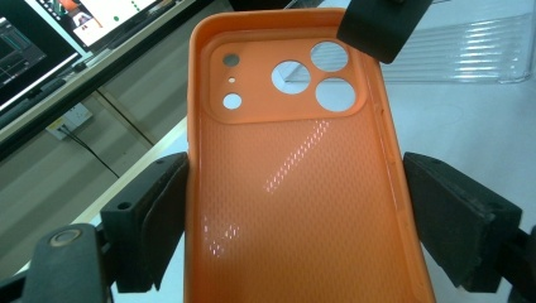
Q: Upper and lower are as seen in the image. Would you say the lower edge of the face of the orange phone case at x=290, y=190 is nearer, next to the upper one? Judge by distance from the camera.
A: yes
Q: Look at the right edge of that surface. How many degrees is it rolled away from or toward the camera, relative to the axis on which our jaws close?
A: 0°
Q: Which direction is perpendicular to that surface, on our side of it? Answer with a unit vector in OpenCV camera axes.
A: (0.01, -0.34, -0.94)
